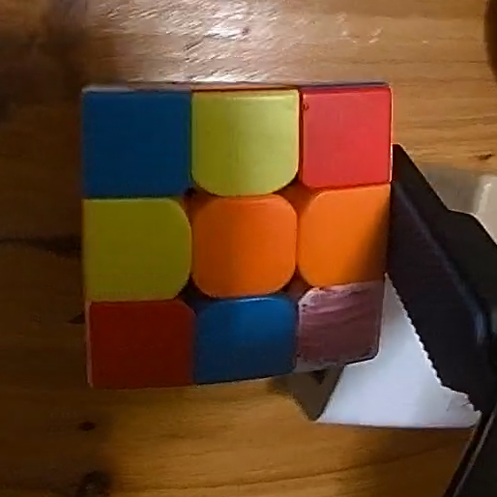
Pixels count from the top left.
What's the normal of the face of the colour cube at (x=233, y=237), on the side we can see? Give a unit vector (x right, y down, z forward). [0.23, 0.30, -0.93]
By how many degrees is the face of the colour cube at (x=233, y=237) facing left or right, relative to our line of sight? 12 deg right.
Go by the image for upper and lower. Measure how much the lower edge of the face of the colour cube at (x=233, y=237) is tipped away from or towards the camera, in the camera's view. 17 deg away.
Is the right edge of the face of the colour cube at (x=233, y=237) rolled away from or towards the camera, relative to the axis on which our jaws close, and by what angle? 2 deg away.
